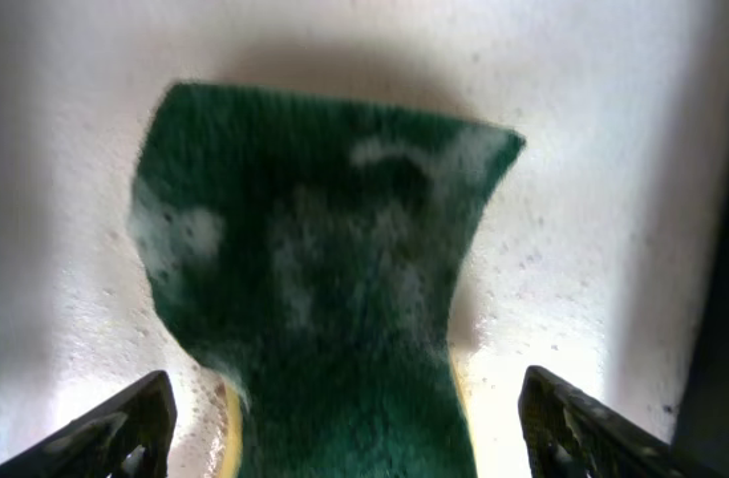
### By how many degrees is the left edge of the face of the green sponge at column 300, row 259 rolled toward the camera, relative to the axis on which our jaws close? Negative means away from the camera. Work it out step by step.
Normal (right, down, forward): (0.07, 0.09, -0.99)
Line between the fingertips: (1.00, 0.01, 0.04)
Result: 2

